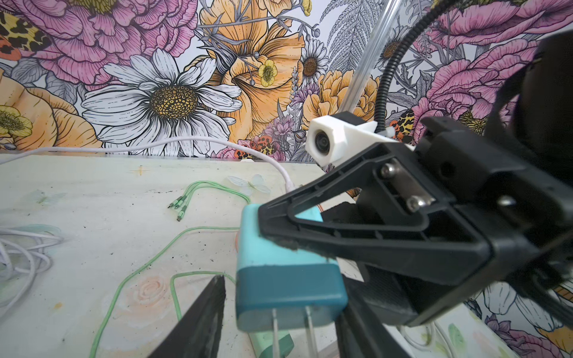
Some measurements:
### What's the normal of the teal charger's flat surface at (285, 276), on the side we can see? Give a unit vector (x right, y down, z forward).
[0.11, -0.63, -0.77]

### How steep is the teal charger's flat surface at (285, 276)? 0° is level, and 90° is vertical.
24°

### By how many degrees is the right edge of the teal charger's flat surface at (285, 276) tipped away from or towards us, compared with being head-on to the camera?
6° away

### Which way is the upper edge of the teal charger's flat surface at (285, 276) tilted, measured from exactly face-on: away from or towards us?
away

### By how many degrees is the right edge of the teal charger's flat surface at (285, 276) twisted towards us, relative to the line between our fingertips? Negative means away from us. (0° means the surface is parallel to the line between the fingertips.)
-5

